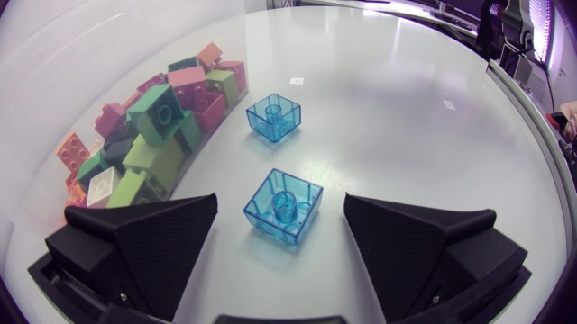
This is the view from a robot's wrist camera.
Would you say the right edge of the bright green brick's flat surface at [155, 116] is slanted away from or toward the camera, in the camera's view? away from the camera
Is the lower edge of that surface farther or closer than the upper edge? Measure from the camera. farther
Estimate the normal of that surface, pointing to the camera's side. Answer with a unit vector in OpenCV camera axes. [0.96, 0.23, -0.15]
